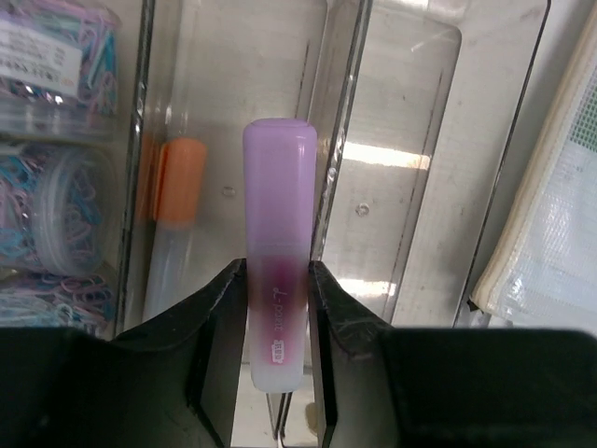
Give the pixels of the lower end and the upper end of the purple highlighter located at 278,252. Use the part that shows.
277,393 and 279,118

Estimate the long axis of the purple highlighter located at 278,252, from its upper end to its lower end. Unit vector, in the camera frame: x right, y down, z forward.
(-0.03, 0.90, 0.43)

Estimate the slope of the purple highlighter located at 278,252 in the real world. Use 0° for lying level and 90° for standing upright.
12 degrees

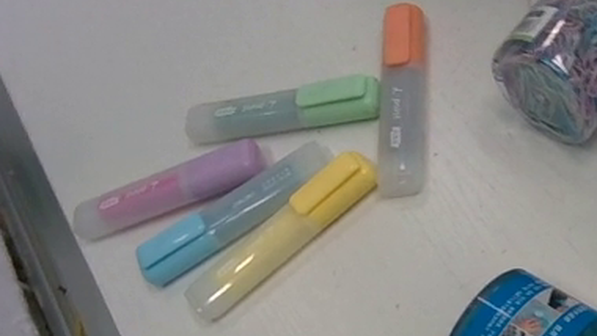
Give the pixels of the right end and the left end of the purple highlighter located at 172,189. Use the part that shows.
263,154 and 73,228

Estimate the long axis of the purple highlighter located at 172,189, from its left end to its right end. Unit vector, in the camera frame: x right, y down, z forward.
(0.86, -0.36, -0.36)

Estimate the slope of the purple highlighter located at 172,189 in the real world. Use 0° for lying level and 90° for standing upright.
3 degrees

